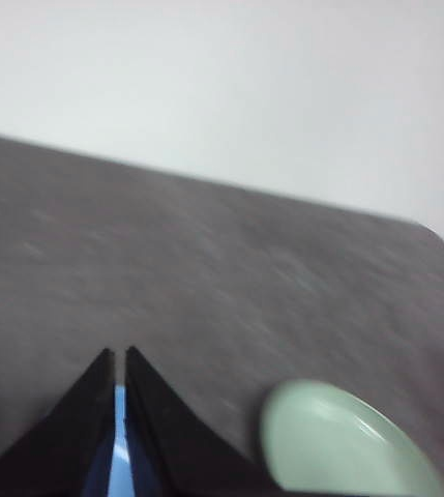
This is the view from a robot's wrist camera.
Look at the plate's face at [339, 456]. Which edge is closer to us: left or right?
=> left
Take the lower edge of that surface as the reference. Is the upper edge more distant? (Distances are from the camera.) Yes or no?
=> yes
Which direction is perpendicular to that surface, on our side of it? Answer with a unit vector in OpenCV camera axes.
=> (0.43, -0.76, -0.49)
